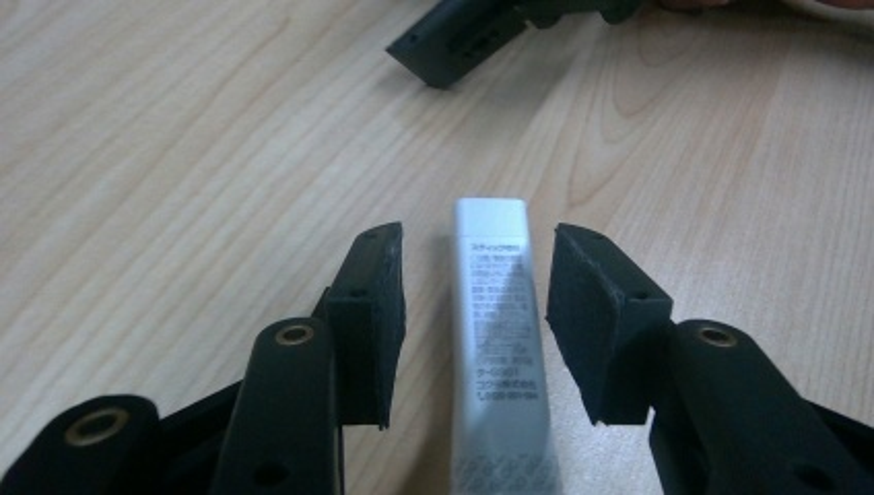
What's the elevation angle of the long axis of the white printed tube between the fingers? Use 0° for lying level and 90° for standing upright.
1°
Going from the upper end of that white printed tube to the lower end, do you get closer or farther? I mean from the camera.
closer
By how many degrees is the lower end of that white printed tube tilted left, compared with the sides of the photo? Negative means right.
-4
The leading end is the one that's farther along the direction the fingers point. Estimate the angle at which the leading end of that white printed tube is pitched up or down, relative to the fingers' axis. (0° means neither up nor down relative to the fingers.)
45° up
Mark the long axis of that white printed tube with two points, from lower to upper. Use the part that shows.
508,494 and 488,197
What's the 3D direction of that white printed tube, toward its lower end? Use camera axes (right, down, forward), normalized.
x=0.01, y=0.89, z=-0.46
